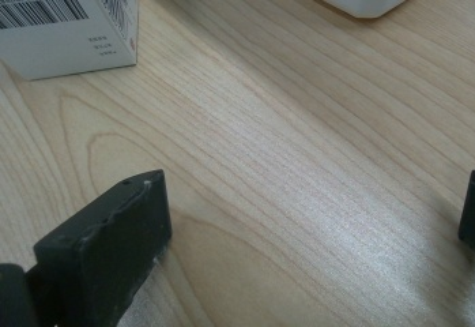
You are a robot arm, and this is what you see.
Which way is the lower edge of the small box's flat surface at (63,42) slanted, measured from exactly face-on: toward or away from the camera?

Away from the camera

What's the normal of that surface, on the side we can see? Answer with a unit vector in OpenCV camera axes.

[0.13, 0.90, -0.42]

